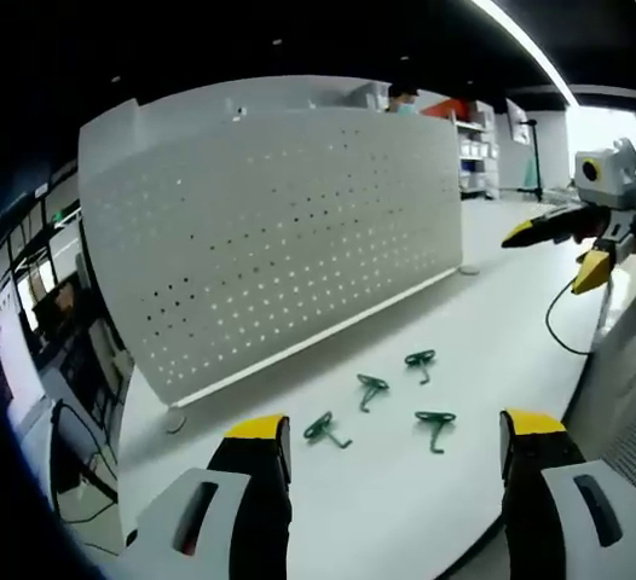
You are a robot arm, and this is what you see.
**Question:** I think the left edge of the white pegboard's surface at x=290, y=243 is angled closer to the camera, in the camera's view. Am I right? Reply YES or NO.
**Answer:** YES

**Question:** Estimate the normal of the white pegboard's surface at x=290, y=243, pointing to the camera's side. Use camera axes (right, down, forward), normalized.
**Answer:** x=0.41, y=0.26, z=-0.88

